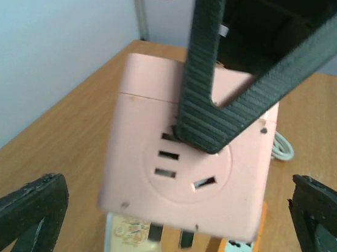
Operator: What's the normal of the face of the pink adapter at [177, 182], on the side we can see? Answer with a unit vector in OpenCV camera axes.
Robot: x=-0.15, y=0.00, z=-0.99
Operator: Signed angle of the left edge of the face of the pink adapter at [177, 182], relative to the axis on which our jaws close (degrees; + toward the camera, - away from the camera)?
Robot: -6
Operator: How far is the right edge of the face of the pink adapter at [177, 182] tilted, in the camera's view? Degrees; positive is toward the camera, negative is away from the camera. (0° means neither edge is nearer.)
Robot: 7
